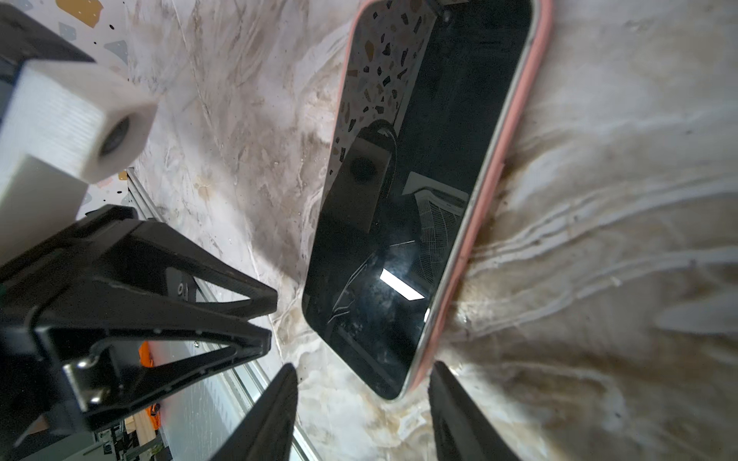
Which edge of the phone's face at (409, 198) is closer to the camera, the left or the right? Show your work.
Normal (right, down, forward): (-0.61, 0.08, -0.79)
Result: Right.
